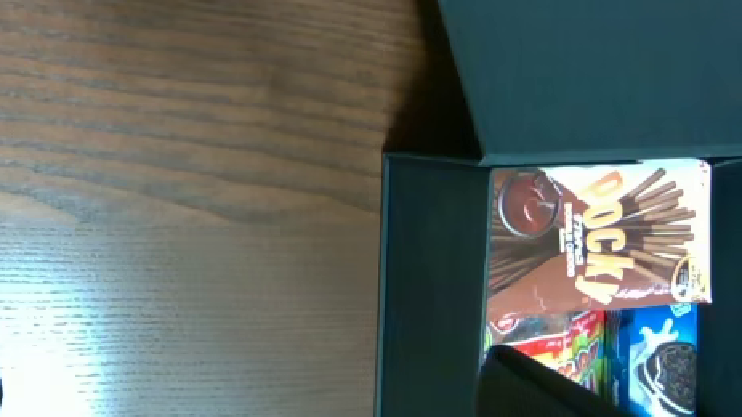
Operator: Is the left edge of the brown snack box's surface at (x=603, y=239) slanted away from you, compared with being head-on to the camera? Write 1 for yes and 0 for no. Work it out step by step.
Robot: Normal (right, down, forward): [0.38, 0.09, -0.92]
Result: 0
